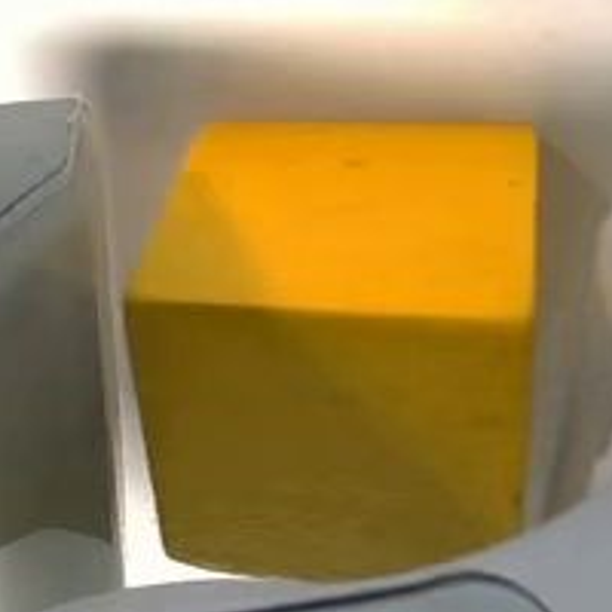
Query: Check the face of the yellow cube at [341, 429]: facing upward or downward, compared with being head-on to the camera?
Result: Down
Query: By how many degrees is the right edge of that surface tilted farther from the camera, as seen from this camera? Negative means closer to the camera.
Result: -8
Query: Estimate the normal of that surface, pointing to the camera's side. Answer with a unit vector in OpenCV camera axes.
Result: [-0.13, 0.51, -0.85]
